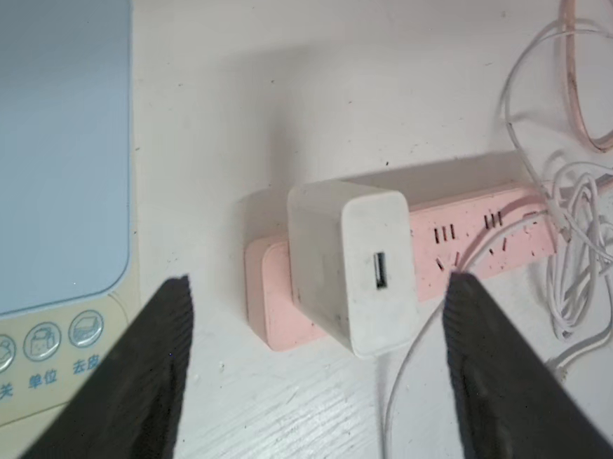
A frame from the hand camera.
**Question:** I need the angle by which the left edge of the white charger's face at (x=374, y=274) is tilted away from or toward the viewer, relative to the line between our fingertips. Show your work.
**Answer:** Normal (right, down, forward): [0.44, 0.12, -0.89]
Line between the fingertips: [1.00, 0.00, -0.04]
Result: 28 degrees toward

